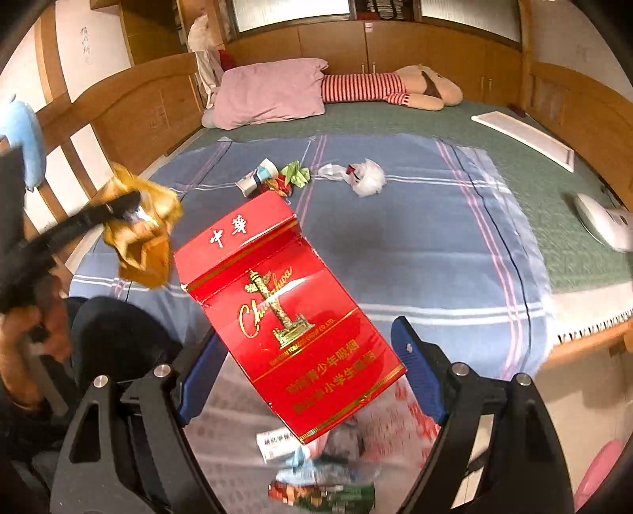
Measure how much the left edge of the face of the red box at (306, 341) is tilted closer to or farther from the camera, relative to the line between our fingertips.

Closer by 1 degree

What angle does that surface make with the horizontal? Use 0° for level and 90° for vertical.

27 degrees

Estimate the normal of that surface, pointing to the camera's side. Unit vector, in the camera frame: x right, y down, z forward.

[0.04, -0.29, -0.96]

